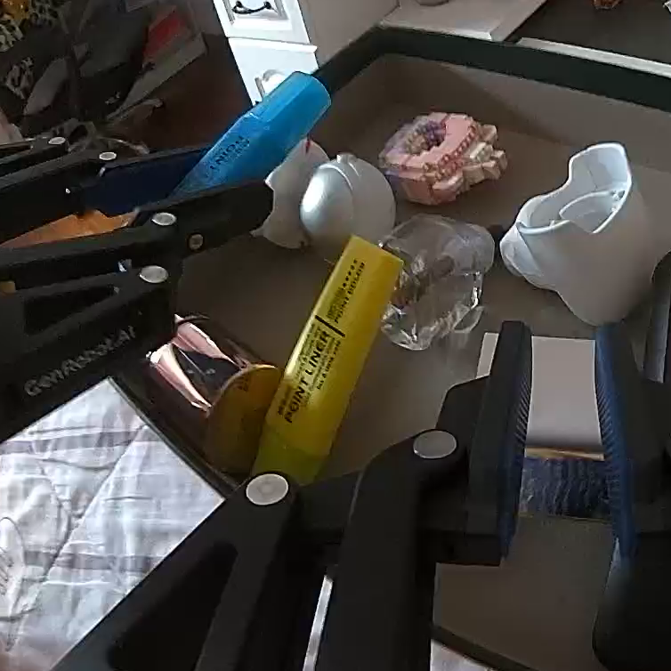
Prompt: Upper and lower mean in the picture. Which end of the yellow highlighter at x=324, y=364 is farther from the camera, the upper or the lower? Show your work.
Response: Ends: upper x=379, y=247; lower x=274, y=482
Axis, lower to upper (right, down, forward): [0.43, -0.88, -0.20]
Result: The lower end

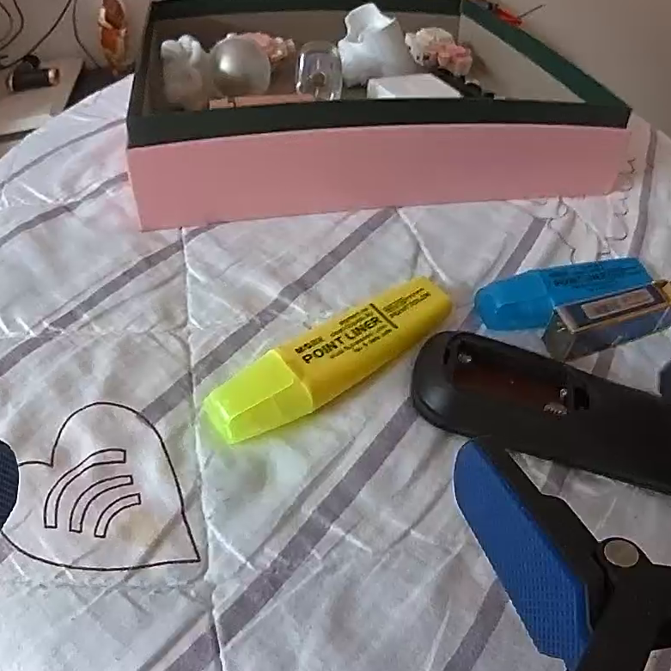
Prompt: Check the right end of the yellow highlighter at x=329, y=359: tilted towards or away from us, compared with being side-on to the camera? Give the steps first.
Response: Ends: right x=443, y=289; left x=212, y=425
Axis, left to right (right, down, forward): [0.76, -0.43, 0.49]
Result: Away from us

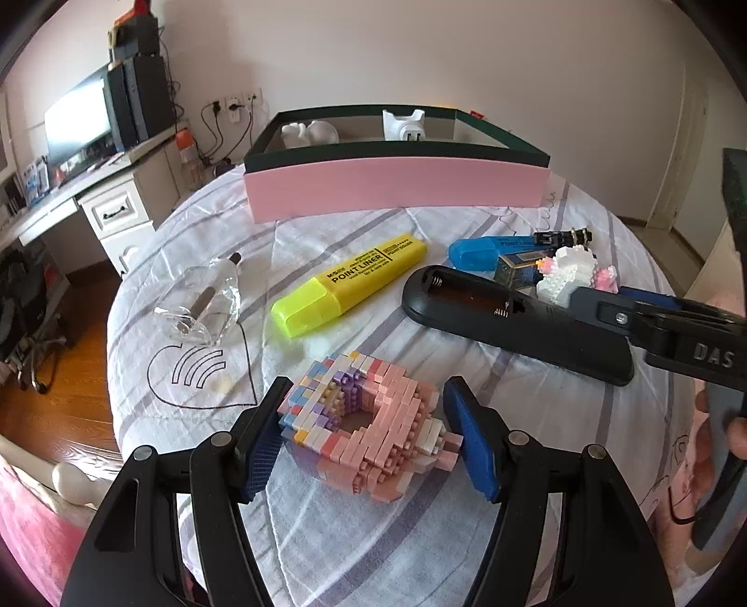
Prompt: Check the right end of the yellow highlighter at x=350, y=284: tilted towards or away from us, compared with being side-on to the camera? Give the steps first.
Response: Ends: right x=425, y=242; left x=277, y=327
Axis, left to right (right, down, forward): [0.74, -0.48, 0.48]
Result: Away from us

